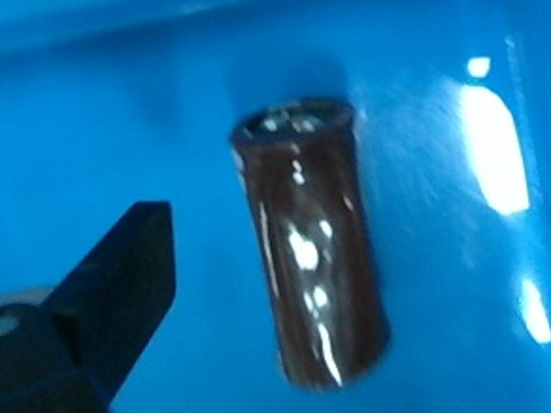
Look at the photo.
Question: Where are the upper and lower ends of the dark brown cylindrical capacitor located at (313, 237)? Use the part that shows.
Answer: (285, 104) and (343, 384)

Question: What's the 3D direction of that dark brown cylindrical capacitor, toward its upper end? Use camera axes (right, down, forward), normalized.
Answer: [-0.22, -0.89, -0.40]

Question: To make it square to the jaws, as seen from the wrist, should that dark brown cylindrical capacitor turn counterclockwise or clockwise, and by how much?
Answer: turn it 8 degrees CW

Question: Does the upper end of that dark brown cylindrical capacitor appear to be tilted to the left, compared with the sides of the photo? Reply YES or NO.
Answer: YES

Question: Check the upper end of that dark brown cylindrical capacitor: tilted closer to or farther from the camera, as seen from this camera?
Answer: closer

